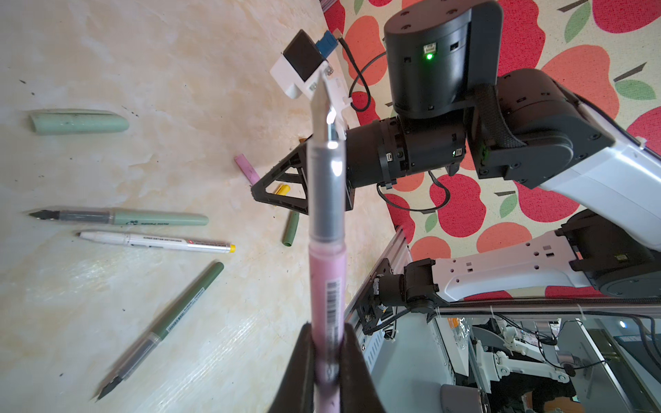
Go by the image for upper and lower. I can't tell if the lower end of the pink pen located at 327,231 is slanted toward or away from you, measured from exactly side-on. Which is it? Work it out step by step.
Ends: lower 330,412; upper 325,75
Axis, upper to lower (right, down, forward): x=0.01, y=0.94, z=0.33
Result: away
